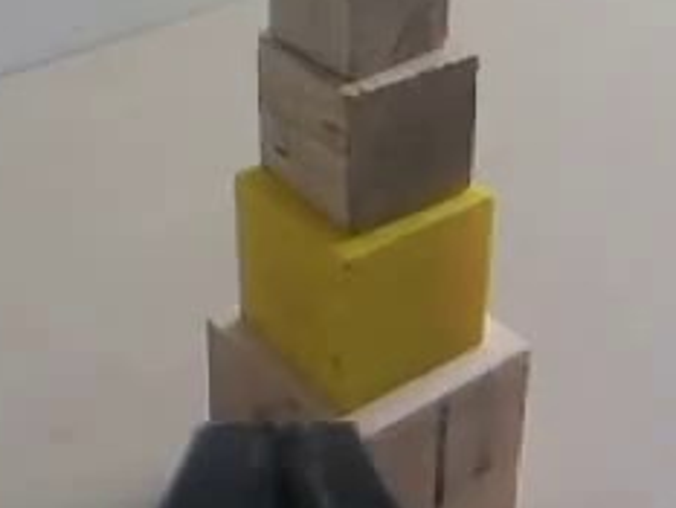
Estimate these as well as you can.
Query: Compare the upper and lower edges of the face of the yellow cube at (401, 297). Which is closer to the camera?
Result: The upper edge
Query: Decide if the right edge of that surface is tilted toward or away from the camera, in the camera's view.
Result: Away from the camera
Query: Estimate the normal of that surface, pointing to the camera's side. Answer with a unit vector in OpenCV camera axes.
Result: (0.58, 0.46, -0.67)
